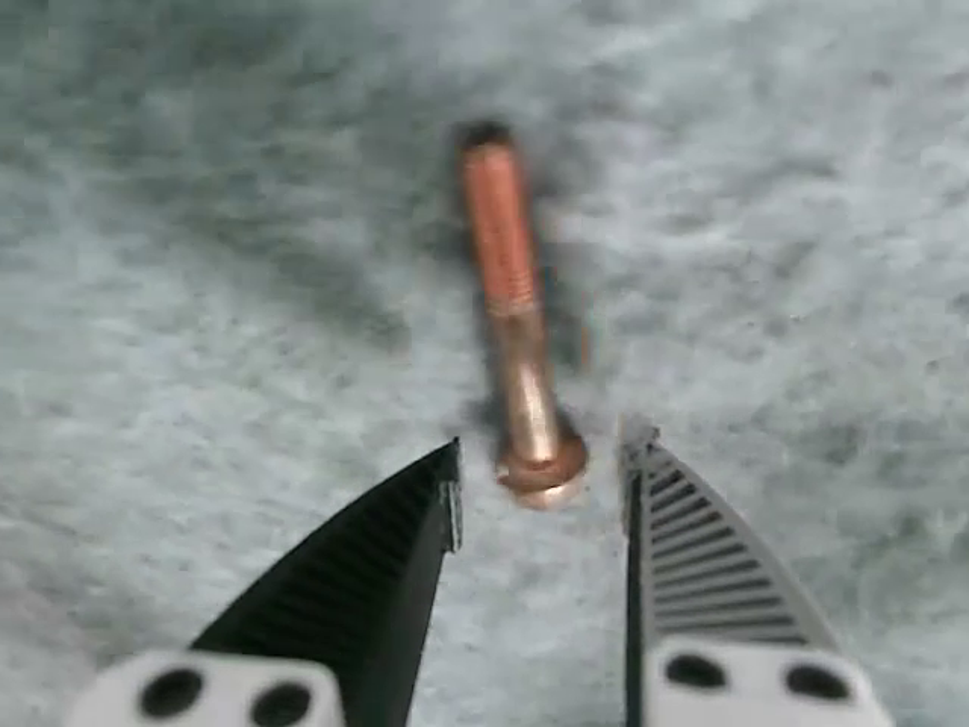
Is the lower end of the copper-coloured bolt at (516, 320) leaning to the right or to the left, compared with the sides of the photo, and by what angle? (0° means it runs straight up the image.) 10 degrees right.
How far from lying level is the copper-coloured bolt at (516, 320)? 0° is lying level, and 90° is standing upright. 1 degree.
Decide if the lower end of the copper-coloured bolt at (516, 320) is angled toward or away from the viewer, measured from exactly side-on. Away.
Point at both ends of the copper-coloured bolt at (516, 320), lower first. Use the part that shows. (550, 507) and (482, 126)
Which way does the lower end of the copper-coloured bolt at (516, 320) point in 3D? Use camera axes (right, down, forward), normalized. [0.17, 0.78, 0.60]
